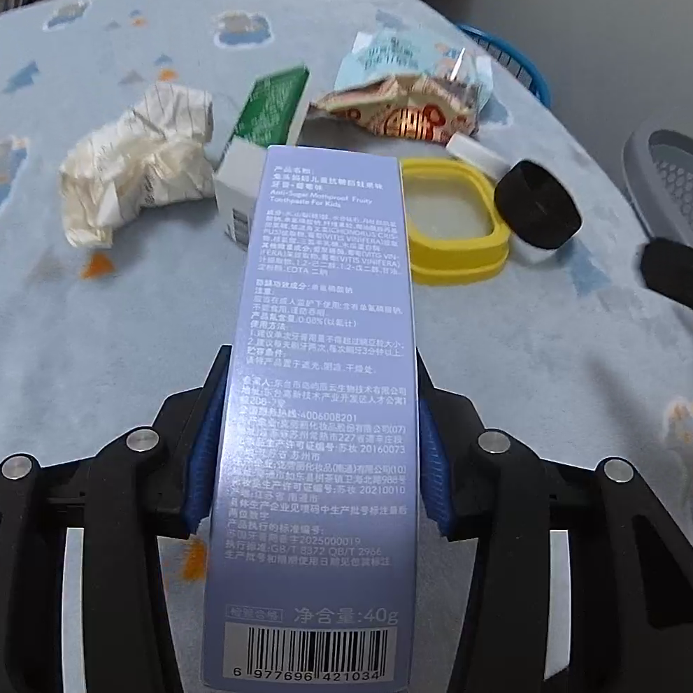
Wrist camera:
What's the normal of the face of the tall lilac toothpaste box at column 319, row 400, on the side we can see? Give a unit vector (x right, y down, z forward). (0.15, -0.39, -0.91)
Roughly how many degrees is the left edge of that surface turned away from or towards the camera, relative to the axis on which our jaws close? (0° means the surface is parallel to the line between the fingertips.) 5 degrees towards
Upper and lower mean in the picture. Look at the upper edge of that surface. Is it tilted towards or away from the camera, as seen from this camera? away
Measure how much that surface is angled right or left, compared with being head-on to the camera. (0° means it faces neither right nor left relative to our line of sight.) 6 degrees right
